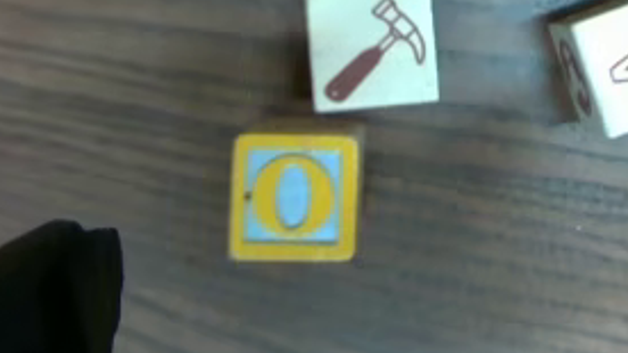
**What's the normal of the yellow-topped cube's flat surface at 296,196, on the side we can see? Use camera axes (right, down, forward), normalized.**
[-0.12, 0.20, -0.97]

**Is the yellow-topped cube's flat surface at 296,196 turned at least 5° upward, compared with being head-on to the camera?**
no

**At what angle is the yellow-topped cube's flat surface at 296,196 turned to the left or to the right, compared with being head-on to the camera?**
9° to the left

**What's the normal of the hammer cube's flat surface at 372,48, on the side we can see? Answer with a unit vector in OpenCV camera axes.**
[-0.11, 0.22, -0.97]

